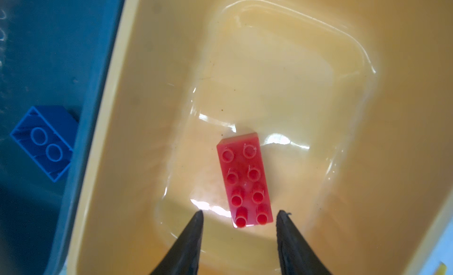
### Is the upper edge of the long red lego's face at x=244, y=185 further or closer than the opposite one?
closer

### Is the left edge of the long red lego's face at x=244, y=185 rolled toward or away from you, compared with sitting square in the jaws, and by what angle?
4° away

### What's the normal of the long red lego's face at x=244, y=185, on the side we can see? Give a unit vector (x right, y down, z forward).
[-0.13, 0.19, -0.97]

